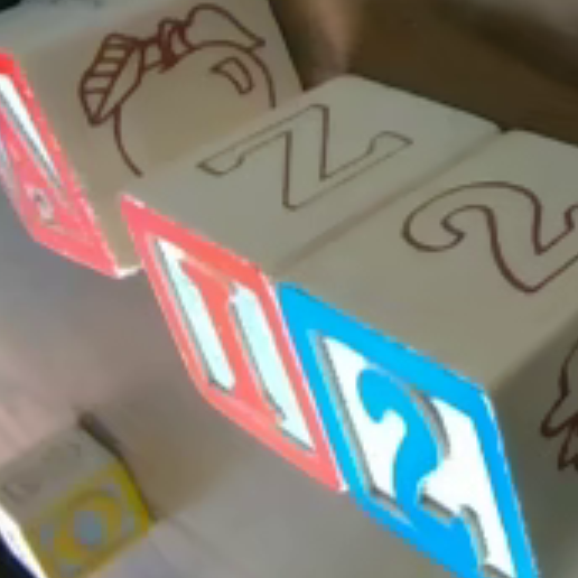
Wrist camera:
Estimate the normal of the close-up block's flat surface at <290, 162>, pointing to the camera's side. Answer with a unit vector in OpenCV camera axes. (-0.29, -0.77, -0.57)
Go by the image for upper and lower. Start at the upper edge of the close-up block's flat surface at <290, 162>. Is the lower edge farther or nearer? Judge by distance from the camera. Nearer
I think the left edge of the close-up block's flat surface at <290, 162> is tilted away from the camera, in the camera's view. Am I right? Yes
